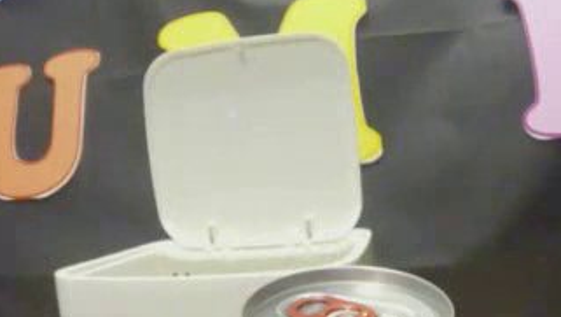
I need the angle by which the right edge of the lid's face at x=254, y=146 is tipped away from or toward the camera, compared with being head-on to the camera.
Toward by 15 deg.
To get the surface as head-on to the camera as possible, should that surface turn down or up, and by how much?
Turn it up by 2 deg.
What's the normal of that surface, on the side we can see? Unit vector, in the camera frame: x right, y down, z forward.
(-0.22, 0.05, -0.97)
